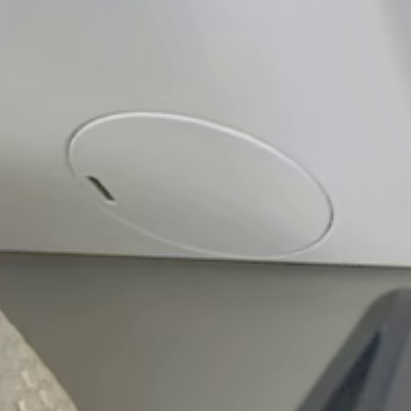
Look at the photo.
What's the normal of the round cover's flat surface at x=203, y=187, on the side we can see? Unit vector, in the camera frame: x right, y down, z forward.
[-0.27, 0.84, -0.47]
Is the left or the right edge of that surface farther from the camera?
left
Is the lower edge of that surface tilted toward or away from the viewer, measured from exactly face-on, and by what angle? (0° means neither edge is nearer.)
60° away
